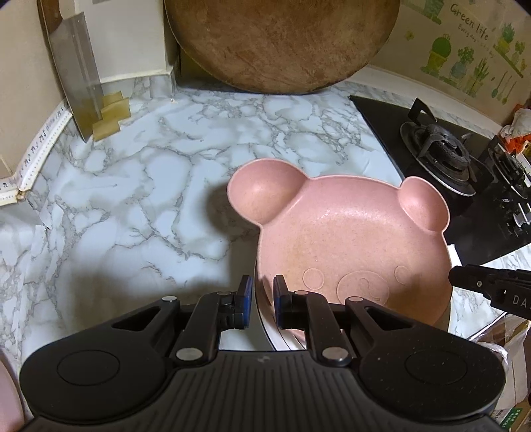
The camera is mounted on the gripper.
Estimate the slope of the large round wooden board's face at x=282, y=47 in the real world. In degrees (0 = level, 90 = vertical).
87°
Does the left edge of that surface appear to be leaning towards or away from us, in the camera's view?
towards
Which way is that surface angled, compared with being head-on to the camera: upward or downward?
down
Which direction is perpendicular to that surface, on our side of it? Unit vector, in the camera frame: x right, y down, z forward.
x=0.20, y=0.85, z=-0.50
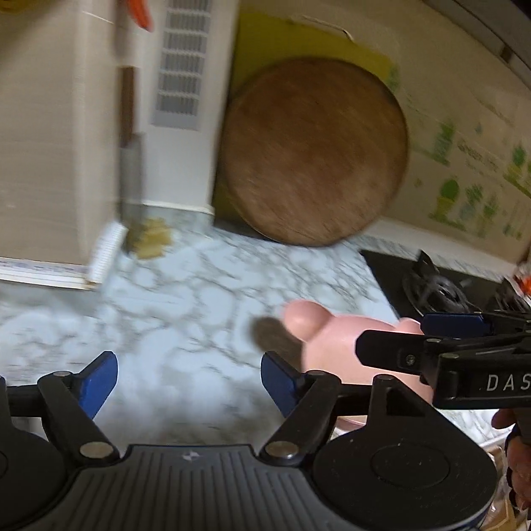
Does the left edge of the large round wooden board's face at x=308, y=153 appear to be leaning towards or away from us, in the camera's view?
towards
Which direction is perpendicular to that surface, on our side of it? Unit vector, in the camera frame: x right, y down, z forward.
x=0.18, y=0.62, z=-0.76
